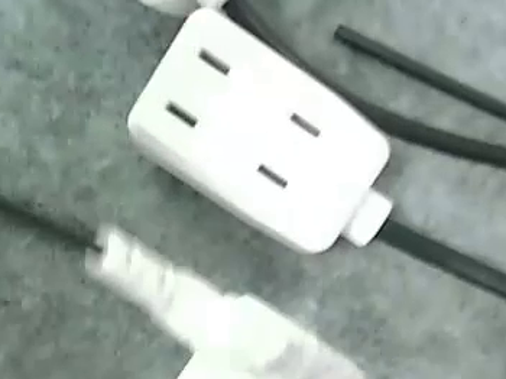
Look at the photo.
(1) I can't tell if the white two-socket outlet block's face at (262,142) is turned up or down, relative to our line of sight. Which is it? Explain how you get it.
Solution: Normal (right, down, forward): x=0.08, y=-0.12, z=-0.99
Result: up
